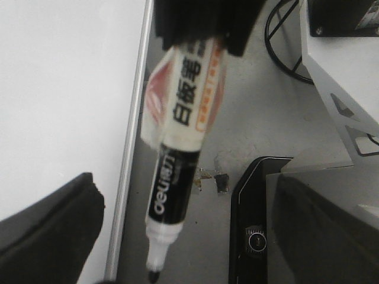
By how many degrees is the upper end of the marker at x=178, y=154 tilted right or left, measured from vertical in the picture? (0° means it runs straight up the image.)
Right by 12°
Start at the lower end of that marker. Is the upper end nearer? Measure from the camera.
Yes
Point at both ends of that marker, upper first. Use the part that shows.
x=203, y=36 and x=150, y=282
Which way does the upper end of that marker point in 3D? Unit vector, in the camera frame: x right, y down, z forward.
(0.21, -0.95, -0.24)
